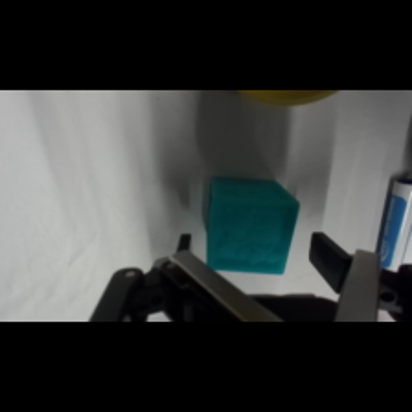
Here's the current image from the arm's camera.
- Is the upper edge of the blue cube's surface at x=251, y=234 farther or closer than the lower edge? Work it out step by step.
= Normal (right, down, forward): x=-0.03, y=0.33, z=-0.94
Result: closer
